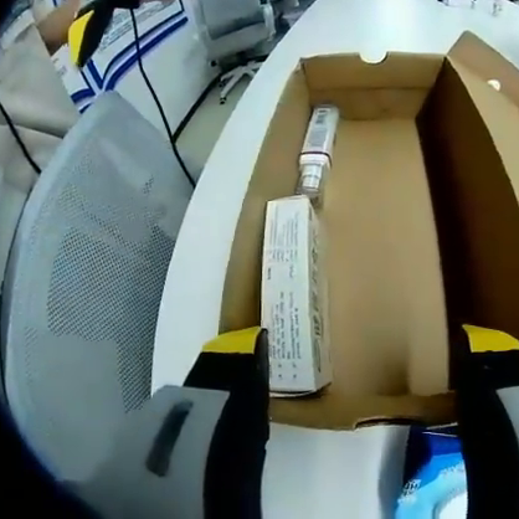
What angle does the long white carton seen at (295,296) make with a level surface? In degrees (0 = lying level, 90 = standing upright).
2 deg

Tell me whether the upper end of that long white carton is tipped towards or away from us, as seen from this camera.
away from us

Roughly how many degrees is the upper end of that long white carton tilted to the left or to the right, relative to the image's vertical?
to the left by 2 deg

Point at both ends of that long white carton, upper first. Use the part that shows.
(294,196) and (303,395)

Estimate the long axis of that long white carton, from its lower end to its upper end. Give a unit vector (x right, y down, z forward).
(0.05, -0.94, 0.35)

